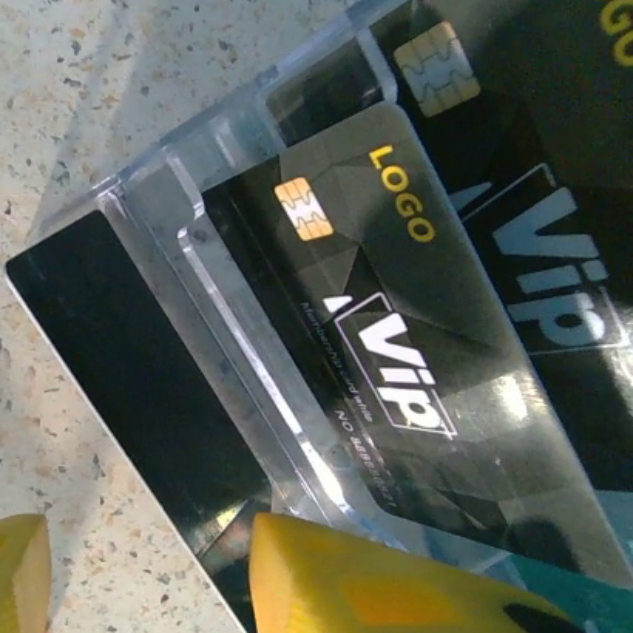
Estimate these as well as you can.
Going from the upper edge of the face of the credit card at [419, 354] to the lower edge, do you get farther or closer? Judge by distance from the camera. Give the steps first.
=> Normal (right, down, forward): x=-0.61, y=0.55, z=-0.57
Result: Farther
